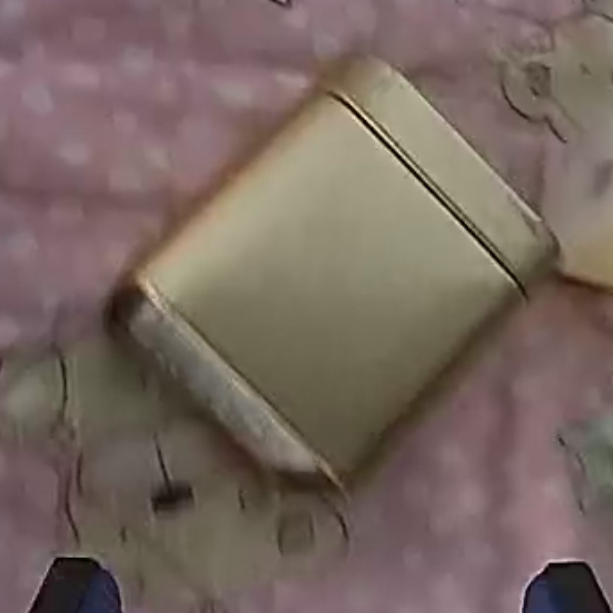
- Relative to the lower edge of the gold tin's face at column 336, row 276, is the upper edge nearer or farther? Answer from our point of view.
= farther
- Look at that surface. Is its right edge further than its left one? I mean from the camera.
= yes
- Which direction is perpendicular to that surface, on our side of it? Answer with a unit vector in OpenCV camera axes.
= x=0.25, y=-0.11, z=-0.96
